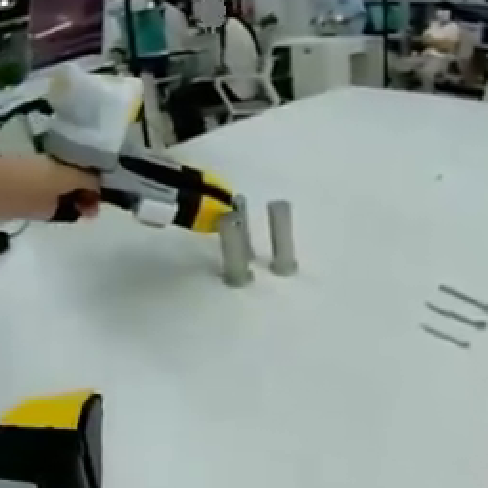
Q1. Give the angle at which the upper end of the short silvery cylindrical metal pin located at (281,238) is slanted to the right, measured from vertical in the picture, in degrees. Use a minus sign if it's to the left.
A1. -4

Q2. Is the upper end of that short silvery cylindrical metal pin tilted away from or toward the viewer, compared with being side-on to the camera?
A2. Toward the viewer.

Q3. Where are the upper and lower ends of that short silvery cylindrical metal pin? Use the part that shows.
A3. (278,201) and (284,275)

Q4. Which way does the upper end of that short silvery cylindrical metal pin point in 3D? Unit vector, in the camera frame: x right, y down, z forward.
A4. (-0.11, -0.87, -0.48)

